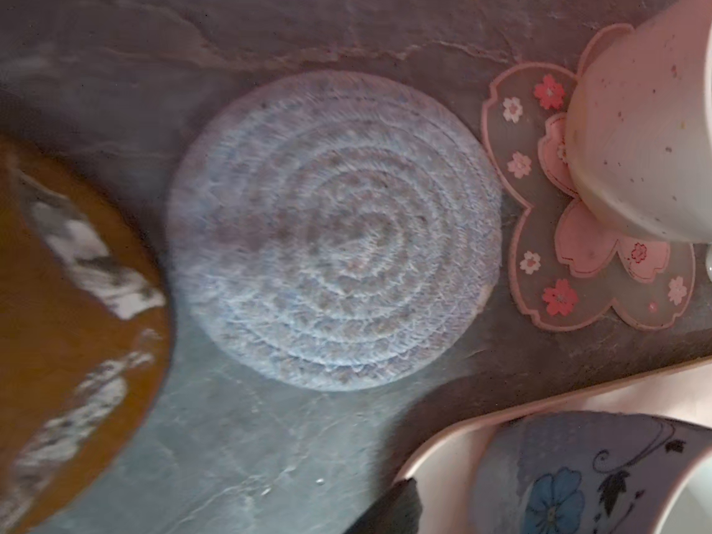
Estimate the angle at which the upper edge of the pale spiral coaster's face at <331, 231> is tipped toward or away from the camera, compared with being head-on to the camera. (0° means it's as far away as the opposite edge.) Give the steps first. Normal (right, down, forward): [0.09, 0.06, -0.99]
Result: 0°
